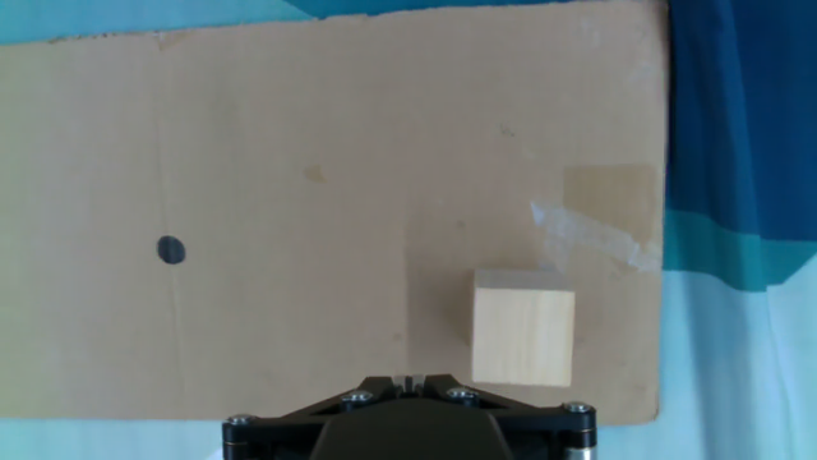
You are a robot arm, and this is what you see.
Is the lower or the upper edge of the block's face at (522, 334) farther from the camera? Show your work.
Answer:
Normal (right, down, forward): [-0.10, 0.12, -0.99]
Result: Lower
